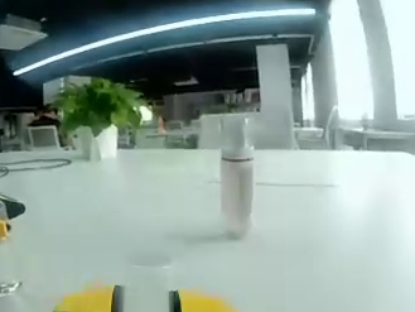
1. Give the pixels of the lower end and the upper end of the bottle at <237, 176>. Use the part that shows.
<236, 236> and <235, 116>
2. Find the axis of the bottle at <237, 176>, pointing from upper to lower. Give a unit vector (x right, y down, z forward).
[0.04, 0.99, 0.15]
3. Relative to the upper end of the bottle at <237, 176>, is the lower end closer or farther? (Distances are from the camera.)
farther
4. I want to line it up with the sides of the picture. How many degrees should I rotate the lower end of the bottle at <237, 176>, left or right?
0 degrees
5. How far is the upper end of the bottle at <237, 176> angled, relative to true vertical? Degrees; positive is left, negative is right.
0
